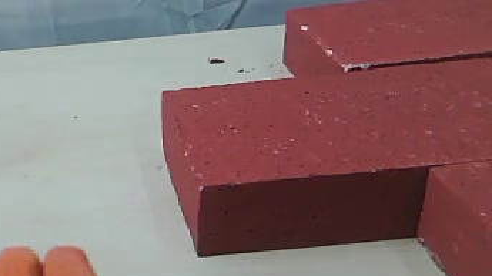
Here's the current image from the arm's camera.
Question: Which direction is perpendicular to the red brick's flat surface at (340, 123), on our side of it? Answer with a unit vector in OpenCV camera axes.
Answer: x=0.05, y=-0.86, z=-0.51

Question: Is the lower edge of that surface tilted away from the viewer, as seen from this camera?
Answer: no

